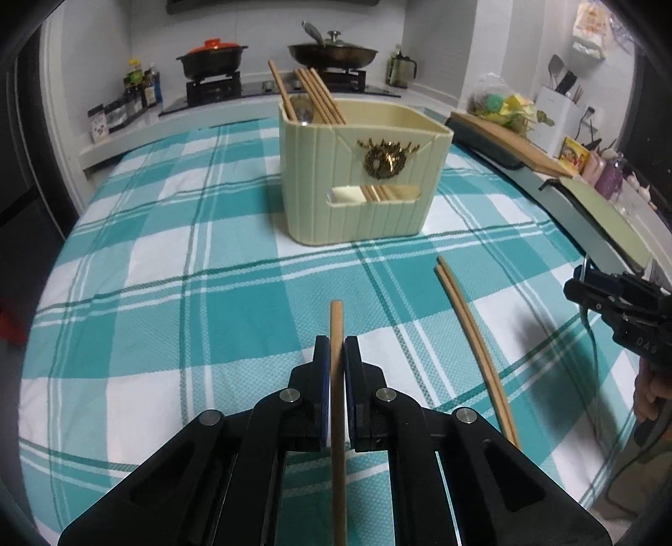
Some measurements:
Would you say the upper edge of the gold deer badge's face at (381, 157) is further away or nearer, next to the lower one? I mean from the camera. Nearer.
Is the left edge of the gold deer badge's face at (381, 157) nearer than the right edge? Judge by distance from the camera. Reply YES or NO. YES
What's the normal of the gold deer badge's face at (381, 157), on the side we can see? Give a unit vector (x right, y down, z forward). (0.24, 0.73, -0.64)
